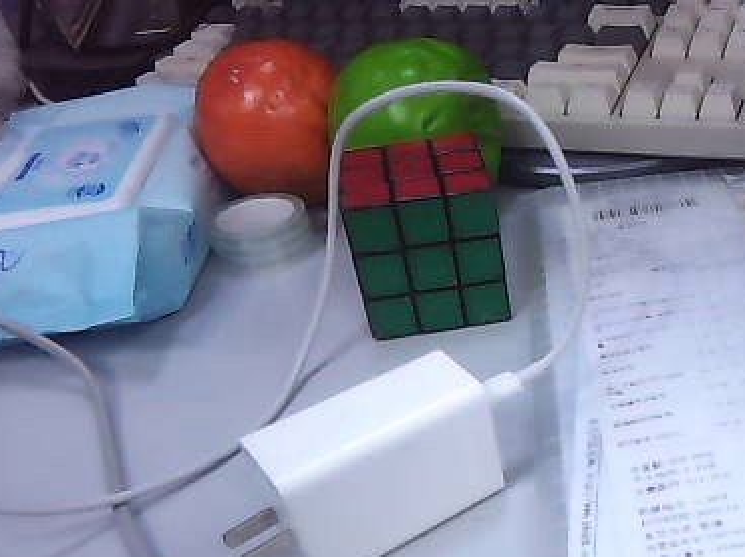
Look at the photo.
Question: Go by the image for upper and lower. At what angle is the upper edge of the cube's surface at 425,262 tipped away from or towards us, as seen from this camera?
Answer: 27° towards

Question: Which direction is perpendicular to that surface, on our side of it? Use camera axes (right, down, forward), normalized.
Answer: [0.00, 0.46, -0.89]

